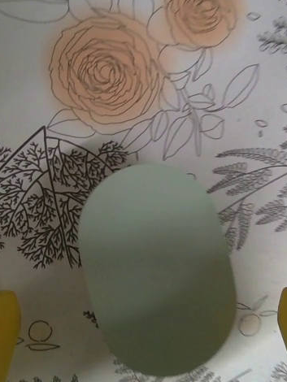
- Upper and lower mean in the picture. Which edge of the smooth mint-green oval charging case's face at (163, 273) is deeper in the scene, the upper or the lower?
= The lower edge.
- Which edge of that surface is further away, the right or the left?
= The right edge.
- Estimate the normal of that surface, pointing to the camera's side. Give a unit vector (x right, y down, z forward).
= (0.11, 0.07, -0.99)
